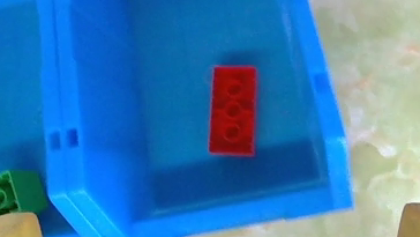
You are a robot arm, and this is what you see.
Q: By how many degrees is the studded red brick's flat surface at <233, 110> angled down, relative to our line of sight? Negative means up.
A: -7
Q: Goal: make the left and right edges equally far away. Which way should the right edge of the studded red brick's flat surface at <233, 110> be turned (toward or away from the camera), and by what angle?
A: Turn it 3 deg away from the camera.
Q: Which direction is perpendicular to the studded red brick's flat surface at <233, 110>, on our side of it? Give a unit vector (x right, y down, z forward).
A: x=-0.10, y=-0.10, z=-0.99
